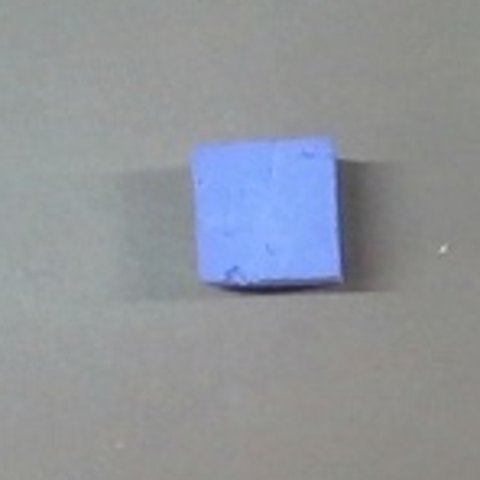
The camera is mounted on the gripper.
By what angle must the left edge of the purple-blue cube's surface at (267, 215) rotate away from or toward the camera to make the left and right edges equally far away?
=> Turn it toward the camera by 5 degrees
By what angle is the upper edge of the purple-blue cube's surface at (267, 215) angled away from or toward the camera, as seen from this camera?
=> Away by 5 degrees
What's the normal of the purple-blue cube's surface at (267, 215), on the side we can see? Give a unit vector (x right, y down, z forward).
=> x=-0.10, y=-0.07, z=-0.99
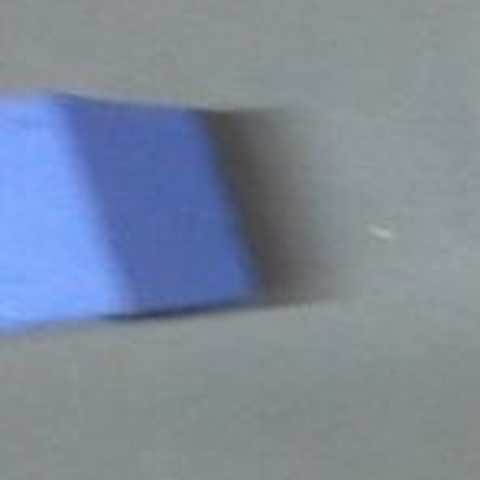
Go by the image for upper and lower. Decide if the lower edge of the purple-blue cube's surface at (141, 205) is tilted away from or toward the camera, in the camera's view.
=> Toward
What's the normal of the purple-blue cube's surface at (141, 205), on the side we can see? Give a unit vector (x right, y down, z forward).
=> x=0.81, y=-0.20, z=-0.55
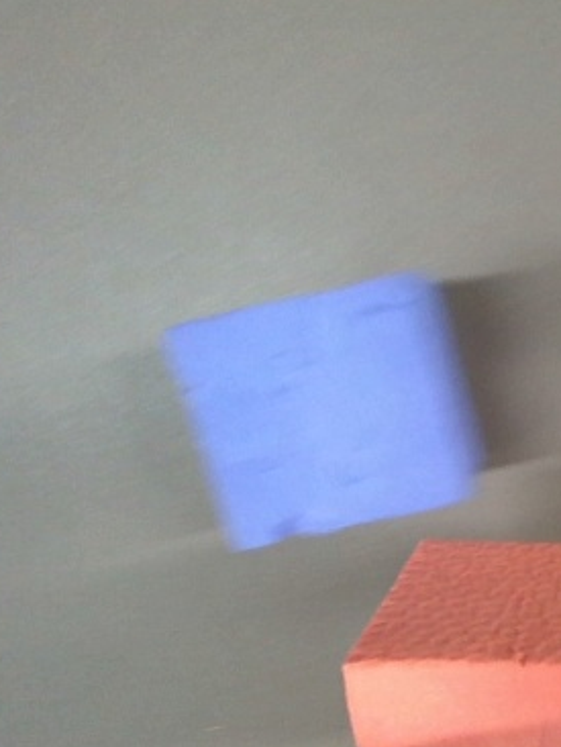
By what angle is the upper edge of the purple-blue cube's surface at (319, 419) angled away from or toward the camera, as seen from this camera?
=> Toward by 9 degrees
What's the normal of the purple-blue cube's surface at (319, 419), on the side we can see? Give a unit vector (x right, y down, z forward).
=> x=-0.27, y=0.10, z=-0.96
